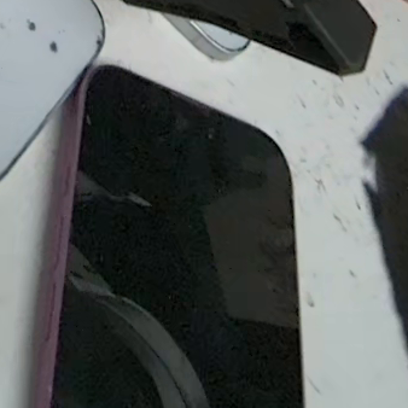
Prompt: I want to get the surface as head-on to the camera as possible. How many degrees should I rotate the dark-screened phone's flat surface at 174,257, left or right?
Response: Turn it 33° left

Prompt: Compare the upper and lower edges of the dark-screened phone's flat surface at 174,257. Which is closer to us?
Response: The lower edge

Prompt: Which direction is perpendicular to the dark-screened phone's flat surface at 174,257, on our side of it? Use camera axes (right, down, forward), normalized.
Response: x=0.55, y=-0.23, z=-0.80

